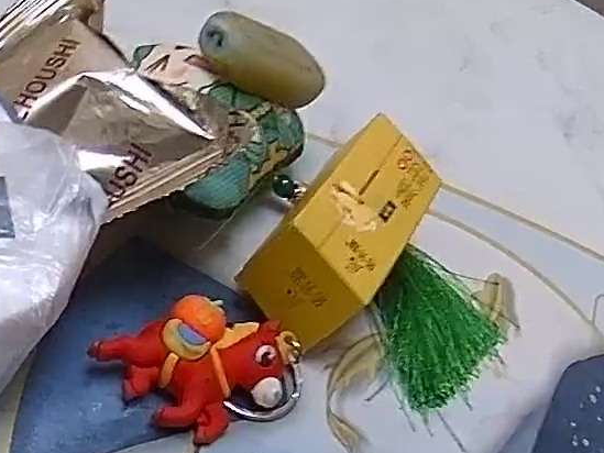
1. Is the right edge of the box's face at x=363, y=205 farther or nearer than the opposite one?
Farther.
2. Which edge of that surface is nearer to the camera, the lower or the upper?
Lower.
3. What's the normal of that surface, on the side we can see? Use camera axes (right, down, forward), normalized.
[0.54, -0.48, -0.70]
